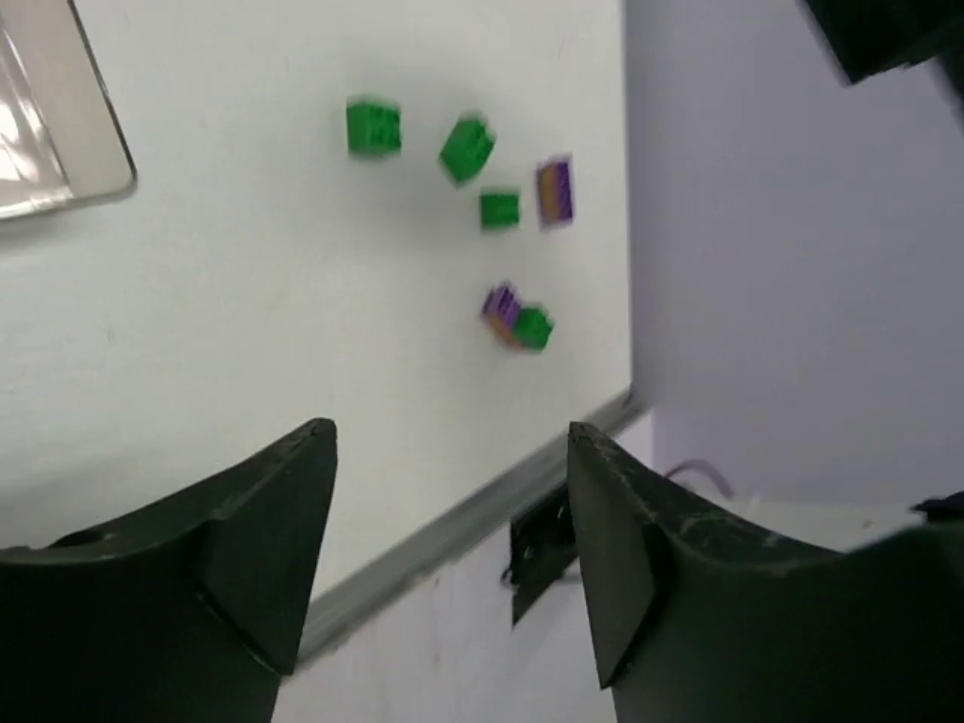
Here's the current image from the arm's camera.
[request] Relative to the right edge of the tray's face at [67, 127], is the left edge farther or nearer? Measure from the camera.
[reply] Nearer.
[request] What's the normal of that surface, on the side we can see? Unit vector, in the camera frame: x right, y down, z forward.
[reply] [0.82, 0.07, -0.57]
